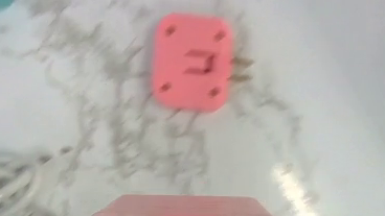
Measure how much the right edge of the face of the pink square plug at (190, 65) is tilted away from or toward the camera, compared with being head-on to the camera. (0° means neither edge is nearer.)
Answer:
4 degrees away from the camera
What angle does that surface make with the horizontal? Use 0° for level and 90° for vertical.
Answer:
2 degrees
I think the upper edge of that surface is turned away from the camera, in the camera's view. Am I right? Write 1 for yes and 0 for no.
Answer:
1
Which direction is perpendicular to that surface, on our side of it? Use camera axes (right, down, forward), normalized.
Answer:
x=0.08, y=-0.19, z=-0.98
